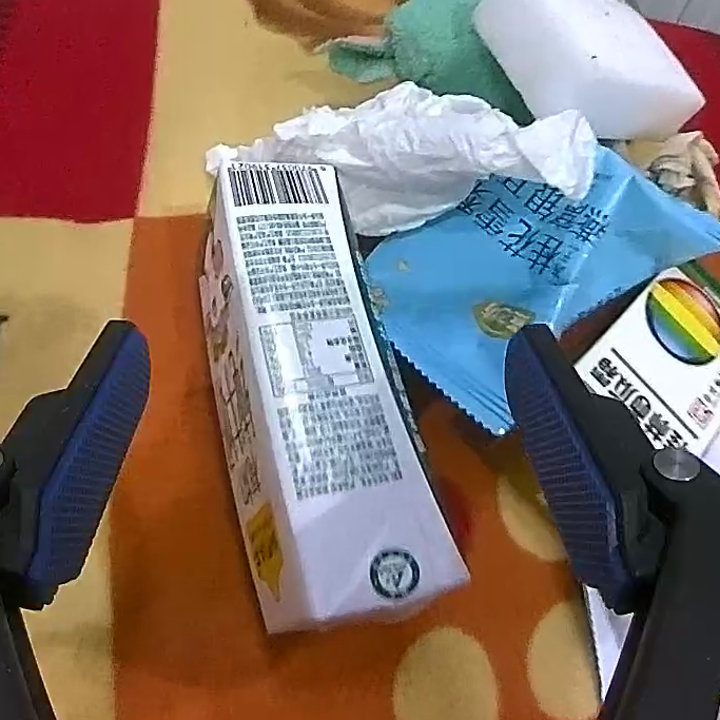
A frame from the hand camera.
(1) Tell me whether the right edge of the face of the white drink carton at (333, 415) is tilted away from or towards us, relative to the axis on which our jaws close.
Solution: away from us
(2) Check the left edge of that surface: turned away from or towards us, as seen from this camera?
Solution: towards us
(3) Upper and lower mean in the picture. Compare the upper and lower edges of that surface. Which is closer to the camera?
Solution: the lower edge
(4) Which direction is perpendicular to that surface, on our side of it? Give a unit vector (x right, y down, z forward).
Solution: (0.24, -0.43, -0.87)
